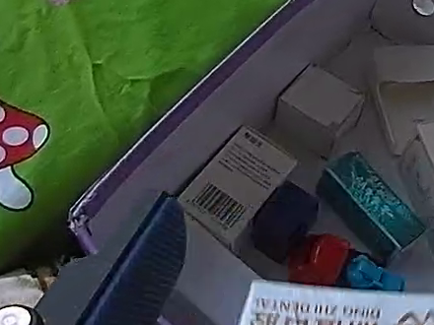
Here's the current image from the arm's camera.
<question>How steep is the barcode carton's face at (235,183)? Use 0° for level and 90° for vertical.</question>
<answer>3°</answer>
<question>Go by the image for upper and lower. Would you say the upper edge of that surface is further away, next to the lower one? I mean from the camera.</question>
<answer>yes</answer>
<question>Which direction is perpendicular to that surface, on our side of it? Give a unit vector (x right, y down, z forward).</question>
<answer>(0.06, -0.51, -0.86)</answer>
